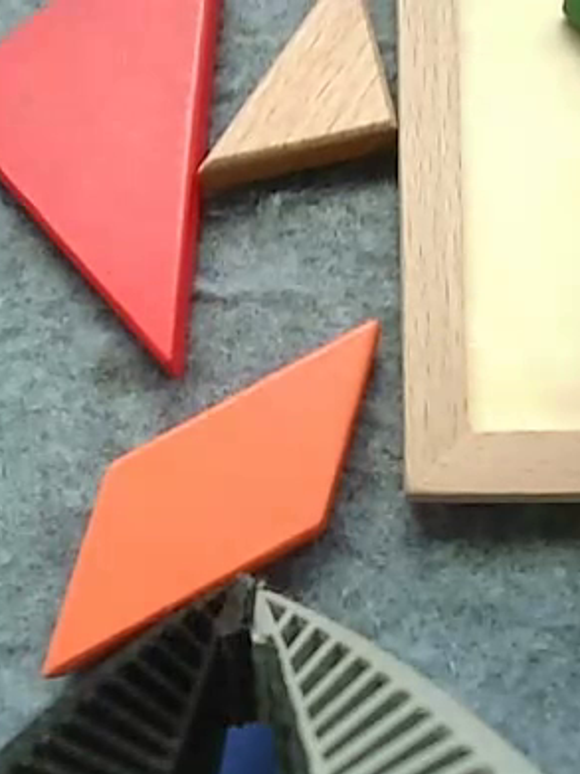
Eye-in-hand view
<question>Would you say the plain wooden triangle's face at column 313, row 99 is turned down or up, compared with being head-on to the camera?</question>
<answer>Up.</answer>
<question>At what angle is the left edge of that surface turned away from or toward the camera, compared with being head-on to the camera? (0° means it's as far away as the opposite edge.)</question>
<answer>6° away from the camera.</answer>
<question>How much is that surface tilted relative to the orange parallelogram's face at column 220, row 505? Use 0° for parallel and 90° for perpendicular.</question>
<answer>1°.</answer>
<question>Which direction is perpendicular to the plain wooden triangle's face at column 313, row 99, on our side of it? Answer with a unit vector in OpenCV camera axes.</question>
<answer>x=-0.11, y=-0.32, z=-0.94</answer>
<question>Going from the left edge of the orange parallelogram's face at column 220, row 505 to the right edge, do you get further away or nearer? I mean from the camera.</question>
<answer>Nearer.</answer>
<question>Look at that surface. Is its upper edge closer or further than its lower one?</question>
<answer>Further.</answer>
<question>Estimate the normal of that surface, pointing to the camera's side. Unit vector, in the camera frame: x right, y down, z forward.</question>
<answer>x=-0.12, y=-0.32, z=-0.94</answer>
